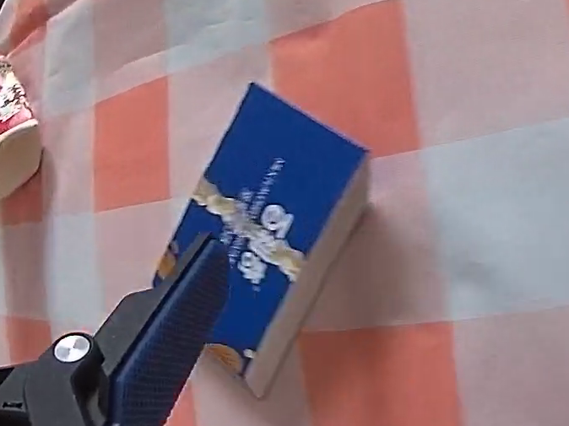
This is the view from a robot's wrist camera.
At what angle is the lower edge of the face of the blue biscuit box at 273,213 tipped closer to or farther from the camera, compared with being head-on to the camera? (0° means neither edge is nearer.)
closer to the camera by 4 deg
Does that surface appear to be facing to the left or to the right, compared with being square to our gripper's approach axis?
to the left
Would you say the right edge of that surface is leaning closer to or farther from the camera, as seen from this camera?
closer to the camera
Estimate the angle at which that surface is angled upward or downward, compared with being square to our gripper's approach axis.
upward by 30 deg
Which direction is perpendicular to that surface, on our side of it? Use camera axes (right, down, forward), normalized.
(-0.55, -0.06, -0.83)
